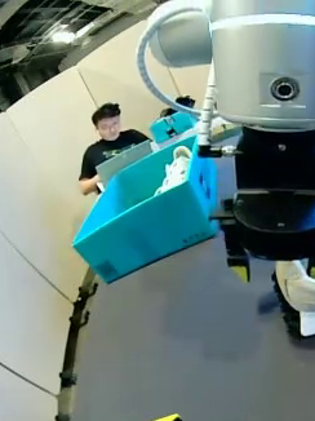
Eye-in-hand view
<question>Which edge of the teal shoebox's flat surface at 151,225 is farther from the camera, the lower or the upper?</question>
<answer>Lower</answer>
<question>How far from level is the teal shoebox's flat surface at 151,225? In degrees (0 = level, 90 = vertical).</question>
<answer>89°</answer>
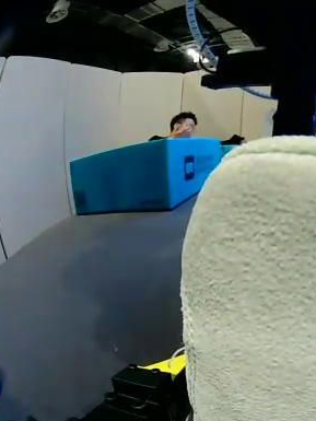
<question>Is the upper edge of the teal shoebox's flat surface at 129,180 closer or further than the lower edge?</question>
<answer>Closer</answer>
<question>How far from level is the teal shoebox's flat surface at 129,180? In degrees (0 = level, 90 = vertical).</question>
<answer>88°</answer>
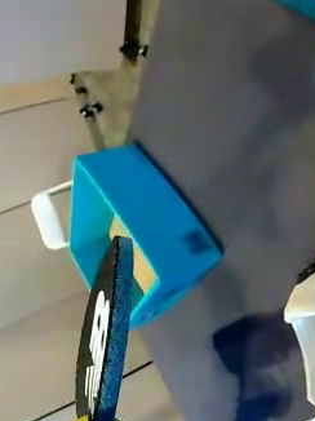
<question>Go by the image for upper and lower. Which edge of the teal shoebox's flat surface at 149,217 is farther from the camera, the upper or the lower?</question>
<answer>Upper</answer>
